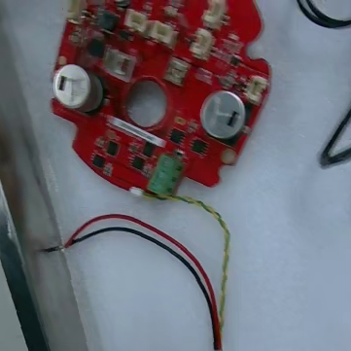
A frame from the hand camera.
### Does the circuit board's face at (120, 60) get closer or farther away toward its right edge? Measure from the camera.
closer

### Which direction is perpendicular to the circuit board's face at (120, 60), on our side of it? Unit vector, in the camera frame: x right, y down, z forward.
(-0.21, 0.08, -0.97)

